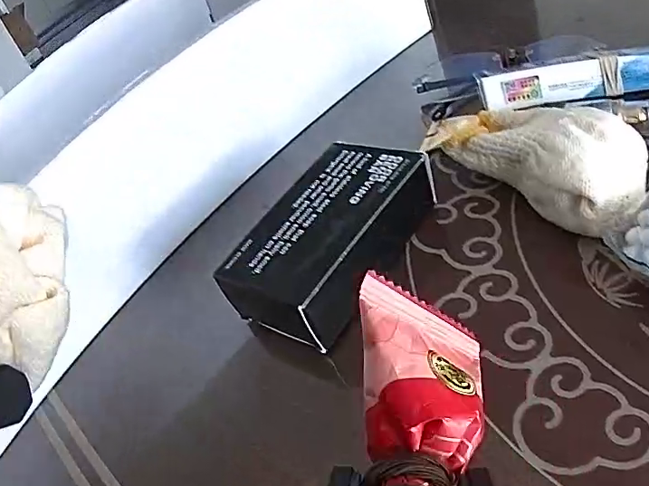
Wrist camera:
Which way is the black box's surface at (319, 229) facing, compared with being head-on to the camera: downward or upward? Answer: Up
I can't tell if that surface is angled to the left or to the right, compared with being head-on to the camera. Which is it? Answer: Left
